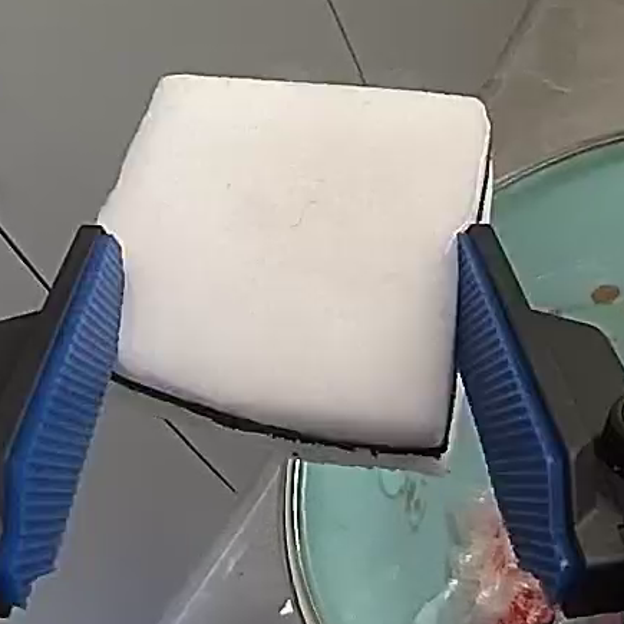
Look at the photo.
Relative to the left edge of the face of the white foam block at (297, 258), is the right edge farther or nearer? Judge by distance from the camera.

Nearer.

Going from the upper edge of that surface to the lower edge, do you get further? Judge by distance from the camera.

No.

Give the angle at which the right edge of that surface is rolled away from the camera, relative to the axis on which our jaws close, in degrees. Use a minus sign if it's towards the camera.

-9

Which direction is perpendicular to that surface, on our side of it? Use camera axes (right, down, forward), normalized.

[-0.12, -0.37, -0.92]

